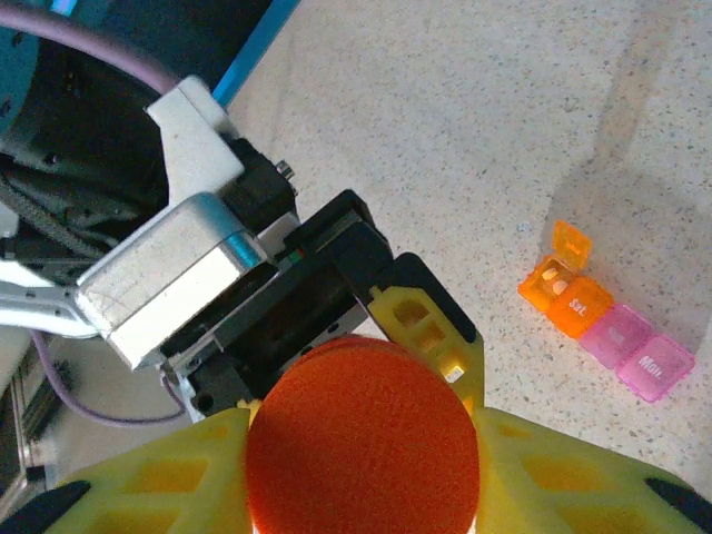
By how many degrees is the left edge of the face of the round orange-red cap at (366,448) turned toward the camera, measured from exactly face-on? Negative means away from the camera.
2
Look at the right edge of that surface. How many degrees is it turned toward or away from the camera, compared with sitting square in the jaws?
2° away.
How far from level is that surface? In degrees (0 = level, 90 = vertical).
35°.
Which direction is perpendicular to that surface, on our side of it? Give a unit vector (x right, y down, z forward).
(0.01, -0.18, -0.98)
